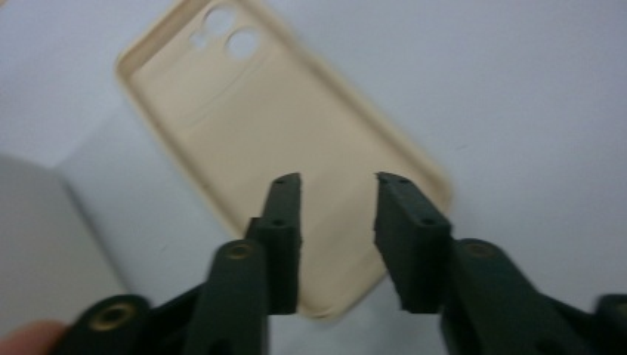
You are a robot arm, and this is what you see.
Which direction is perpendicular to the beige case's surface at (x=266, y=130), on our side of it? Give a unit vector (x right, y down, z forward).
(-0.18, -0.20, -0.96)
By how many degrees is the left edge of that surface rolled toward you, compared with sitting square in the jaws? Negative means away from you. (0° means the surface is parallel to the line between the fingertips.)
-10
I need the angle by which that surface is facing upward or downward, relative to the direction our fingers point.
upward by 29°
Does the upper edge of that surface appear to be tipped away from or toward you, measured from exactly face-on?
away from me
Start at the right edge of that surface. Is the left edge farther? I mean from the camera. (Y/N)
Y
